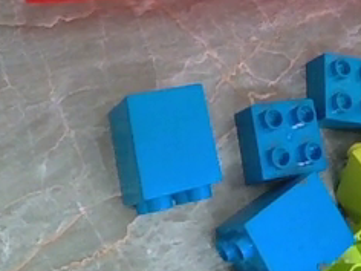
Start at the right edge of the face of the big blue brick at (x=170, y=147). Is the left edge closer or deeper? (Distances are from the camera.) closer
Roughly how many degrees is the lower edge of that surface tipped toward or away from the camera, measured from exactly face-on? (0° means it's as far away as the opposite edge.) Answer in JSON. {"direction": "toward", "degrees": 7}
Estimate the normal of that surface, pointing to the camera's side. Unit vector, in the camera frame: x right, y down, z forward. [0.27, -0.14, -0.95]
